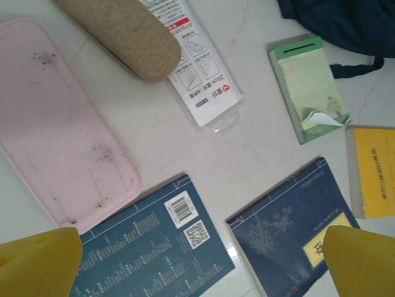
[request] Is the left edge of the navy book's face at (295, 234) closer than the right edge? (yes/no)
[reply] Yes
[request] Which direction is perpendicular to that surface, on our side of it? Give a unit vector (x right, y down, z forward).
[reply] x=0.31, y=-0.18, z=-0.93
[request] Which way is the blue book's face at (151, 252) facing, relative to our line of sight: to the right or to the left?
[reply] To the right
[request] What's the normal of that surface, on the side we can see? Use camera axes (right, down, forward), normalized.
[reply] x=0.36, y=-0.13, z=-0.92
